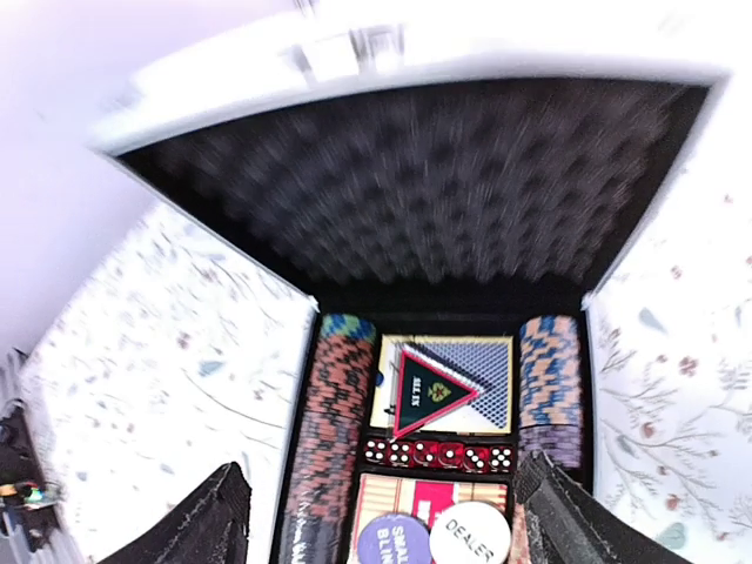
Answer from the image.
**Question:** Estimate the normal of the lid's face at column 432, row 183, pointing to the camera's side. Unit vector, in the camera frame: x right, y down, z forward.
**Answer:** [-0.08, 0.96, -0.28]

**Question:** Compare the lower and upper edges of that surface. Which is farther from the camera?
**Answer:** Lower.

